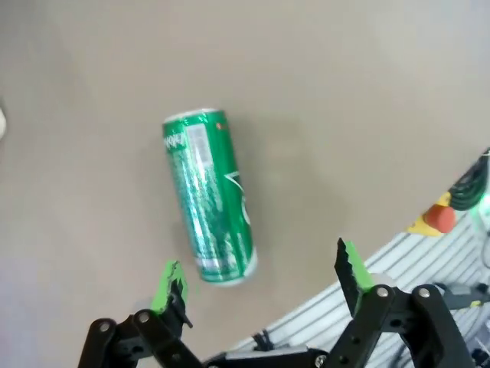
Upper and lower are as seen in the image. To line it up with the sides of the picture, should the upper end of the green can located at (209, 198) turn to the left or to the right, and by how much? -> Turn it 17 deg to the right.
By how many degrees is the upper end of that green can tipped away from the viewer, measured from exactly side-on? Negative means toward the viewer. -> -10
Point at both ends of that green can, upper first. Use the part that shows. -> (185, 112) and (236, 283)
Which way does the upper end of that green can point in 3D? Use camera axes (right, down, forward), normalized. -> [-0.26, -0.96, -0.14]
